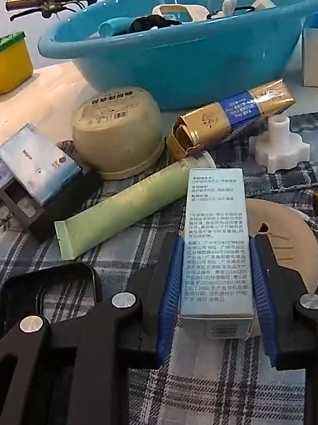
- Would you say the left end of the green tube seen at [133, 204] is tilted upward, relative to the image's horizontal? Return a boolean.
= False
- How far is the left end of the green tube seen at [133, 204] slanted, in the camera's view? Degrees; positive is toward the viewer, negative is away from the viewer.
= -8
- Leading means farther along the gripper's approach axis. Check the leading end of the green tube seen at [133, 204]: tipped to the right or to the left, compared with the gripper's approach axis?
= Right
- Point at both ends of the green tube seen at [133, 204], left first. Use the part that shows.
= [57, 249] and [211, 158]
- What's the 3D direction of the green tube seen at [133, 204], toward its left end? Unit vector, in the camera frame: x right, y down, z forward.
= x=-0.86, y=0.51, z=0.07
